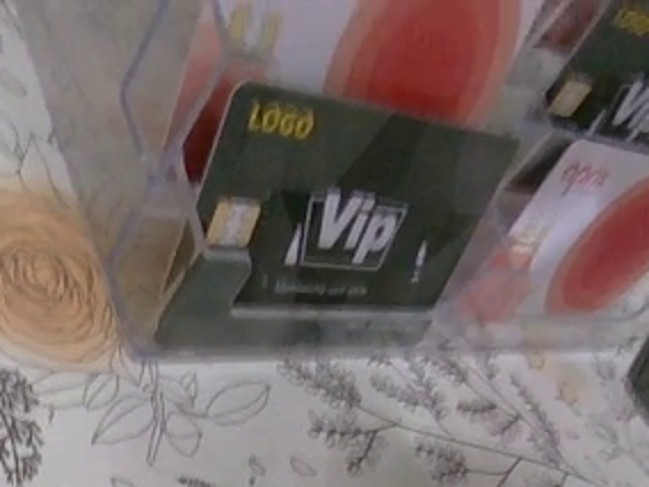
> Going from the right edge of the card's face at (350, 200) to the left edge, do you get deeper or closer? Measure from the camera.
closer
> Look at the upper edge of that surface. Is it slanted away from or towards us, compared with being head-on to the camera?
towards
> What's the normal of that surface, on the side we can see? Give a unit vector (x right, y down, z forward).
(0.60, 0.47, -0.65)
